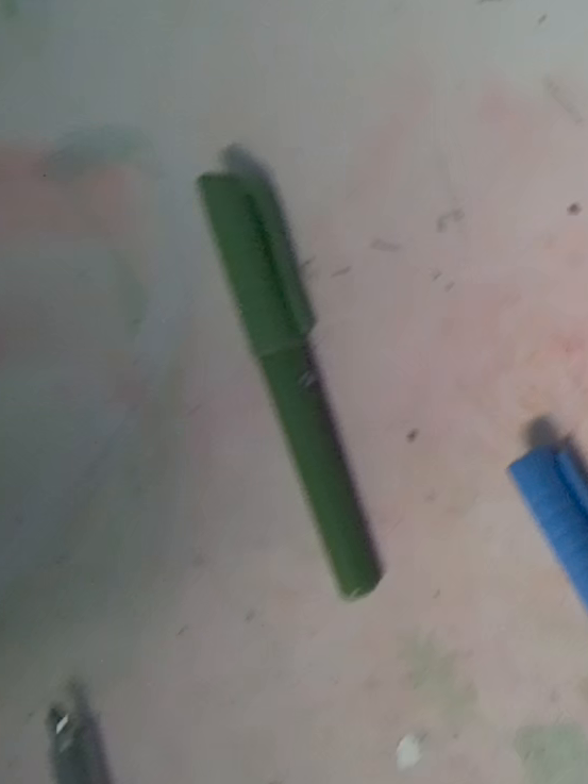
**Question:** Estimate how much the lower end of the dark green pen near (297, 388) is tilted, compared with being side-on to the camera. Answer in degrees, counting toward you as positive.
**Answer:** 0

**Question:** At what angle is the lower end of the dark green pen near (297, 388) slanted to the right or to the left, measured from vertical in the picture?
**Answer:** 18° right

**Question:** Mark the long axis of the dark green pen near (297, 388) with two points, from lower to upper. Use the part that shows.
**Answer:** (363, 596) and (228, 171)

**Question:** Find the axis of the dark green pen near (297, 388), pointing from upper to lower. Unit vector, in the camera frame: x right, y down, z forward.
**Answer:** x=0.27, y=0.96, z=0.00

